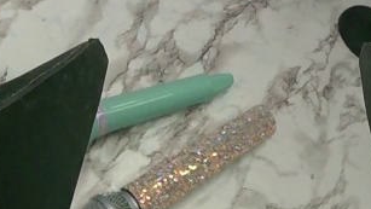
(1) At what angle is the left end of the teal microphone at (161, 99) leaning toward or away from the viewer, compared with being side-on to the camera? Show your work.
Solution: Ends: left (84, 122); right (233, 78)
Axis, right to left (right, down, forward): (-0.84, 0.25, -0.49)
Result: Toward the viewer by 27 degrees.
